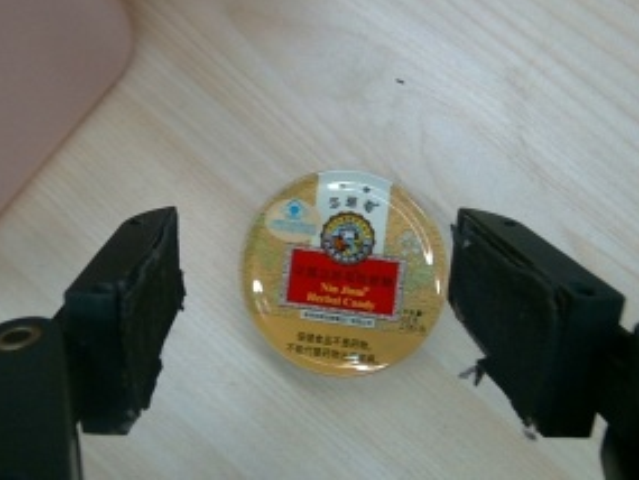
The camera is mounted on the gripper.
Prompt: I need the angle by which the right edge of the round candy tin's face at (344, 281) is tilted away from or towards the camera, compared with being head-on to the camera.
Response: 6 deg away.

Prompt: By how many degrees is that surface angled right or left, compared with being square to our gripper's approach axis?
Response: 3 deg left.

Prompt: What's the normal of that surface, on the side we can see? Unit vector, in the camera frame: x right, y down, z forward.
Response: (0.05, 0.00, -1.00)

